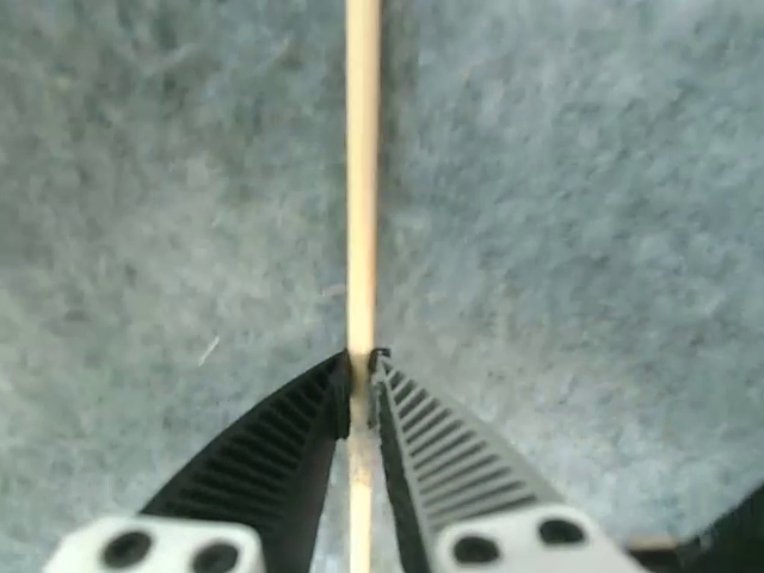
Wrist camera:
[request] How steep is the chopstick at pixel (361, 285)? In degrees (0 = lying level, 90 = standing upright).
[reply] 2°
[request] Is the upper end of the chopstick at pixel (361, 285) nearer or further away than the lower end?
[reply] nearer
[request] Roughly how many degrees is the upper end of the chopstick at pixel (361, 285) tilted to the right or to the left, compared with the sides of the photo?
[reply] right by 1°
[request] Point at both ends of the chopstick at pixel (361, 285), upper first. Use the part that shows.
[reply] (364, 0) and (357, 572)
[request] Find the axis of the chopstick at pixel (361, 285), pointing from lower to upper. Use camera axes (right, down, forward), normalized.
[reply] (0.03, -0.90, -0.44)
